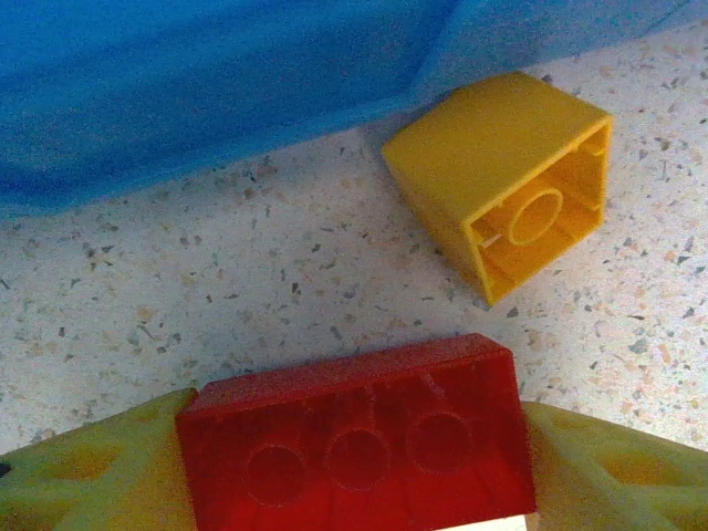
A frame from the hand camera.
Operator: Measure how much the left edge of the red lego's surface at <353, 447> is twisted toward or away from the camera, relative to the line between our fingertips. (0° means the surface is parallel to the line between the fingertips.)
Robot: 2° toward
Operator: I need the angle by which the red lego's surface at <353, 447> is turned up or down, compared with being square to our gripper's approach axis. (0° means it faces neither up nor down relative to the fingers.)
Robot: 29° up
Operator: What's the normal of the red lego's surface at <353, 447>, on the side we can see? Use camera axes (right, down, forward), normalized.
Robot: x=0.02, y=-0.04, z=-1.00
